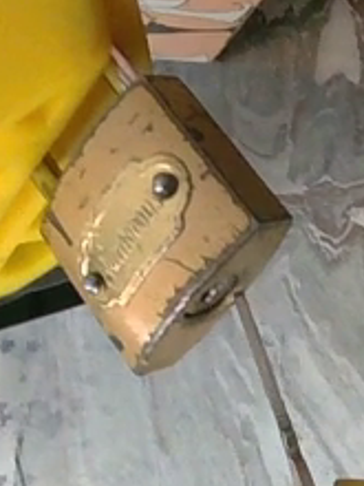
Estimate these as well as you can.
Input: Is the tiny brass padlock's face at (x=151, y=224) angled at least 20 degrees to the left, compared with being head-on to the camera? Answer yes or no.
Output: yes
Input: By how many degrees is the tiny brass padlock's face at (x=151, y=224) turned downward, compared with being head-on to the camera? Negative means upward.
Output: -4
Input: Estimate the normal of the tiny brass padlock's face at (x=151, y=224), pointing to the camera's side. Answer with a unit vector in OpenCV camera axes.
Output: x=-0.58, y=-0.03, z=-0.81
